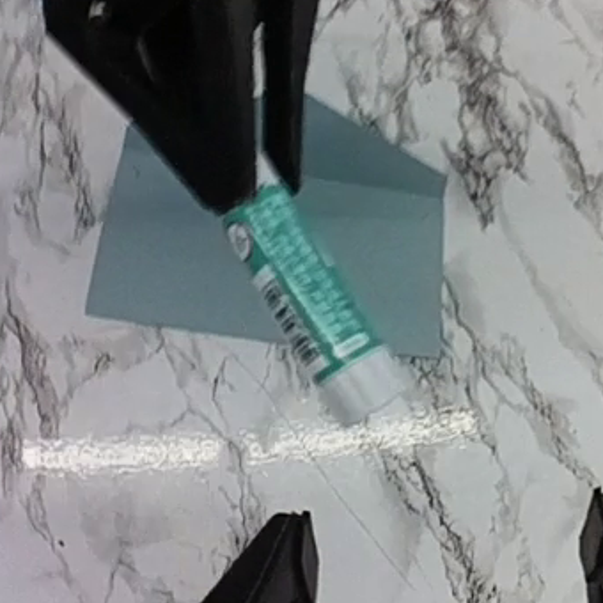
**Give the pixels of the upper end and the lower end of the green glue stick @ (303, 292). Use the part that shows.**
(234, 170) and (376, 410)

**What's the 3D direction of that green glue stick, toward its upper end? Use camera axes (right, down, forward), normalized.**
[-0.50, -0.85, 0.16]

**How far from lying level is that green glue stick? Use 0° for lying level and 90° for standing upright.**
0 degrees

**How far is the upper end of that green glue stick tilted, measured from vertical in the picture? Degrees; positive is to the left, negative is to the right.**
31

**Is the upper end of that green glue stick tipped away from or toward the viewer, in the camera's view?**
Away

